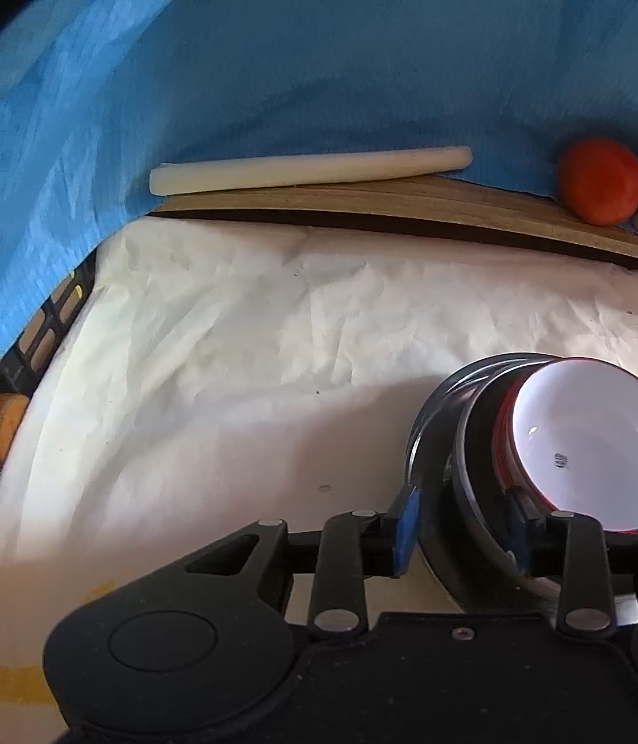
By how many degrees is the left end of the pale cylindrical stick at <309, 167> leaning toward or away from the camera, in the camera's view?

Toward the camera by 5 degrees

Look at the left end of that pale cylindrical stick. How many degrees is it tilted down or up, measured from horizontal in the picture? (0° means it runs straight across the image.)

Down by 4 degrees

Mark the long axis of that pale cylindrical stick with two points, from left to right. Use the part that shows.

<149, 191> and <472, 167>

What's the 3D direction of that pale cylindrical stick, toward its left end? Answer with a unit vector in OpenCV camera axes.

x=-0.99, y=0.15, z=-0.07

